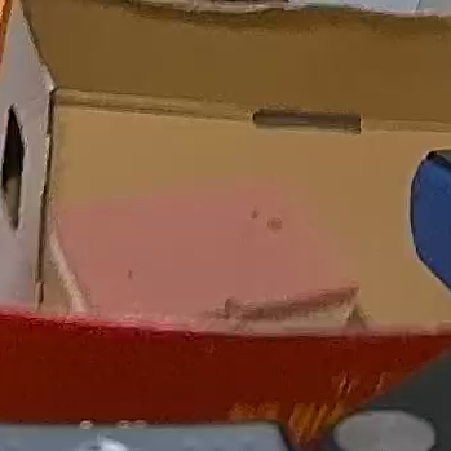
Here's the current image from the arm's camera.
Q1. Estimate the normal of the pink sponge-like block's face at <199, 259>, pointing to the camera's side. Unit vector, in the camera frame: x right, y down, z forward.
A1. x=0.18, y=-0.76, z=-0.63

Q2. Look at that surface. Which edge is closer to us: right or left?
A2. Left

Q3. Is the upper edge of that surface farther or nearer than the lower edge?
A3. Farther

